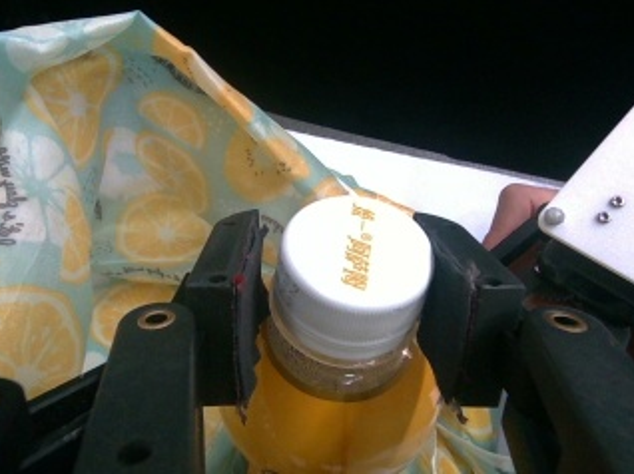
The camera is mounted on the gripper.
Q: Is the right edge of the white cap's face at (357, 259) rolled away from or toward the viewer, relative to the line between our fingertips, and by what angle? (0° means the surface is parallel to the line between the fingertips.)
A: 5° away
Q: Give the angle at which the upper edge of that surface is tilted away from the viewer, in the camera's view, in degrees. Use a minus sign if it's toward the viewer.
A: 40
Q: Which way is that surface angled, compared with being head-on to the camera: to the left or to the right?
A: right
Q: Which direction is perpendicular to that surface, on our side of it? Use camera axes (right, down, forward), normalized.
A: (0.12, -0.67, -0.73)
